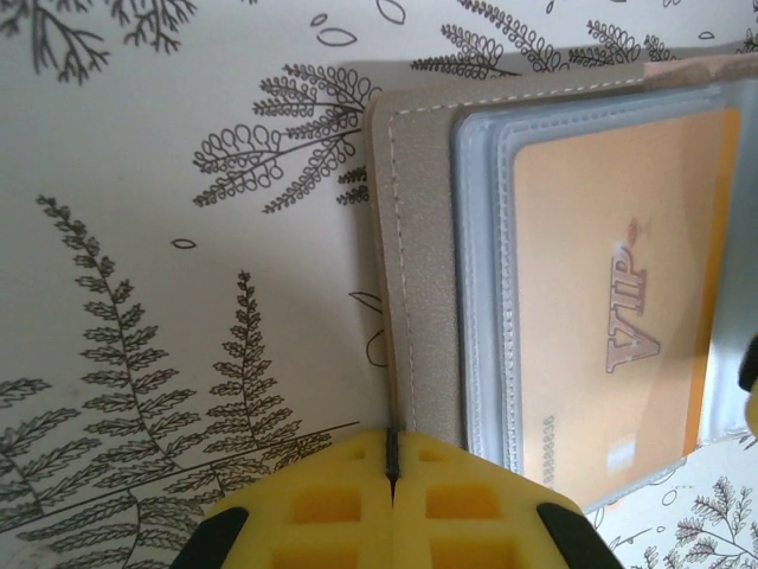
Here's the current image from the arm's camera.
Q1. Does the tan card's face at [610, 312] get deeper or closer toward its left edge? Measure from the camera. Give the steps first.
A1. Normal (right, down, forward): x=0.39, y=0.24, z=-0.89
Result: closer

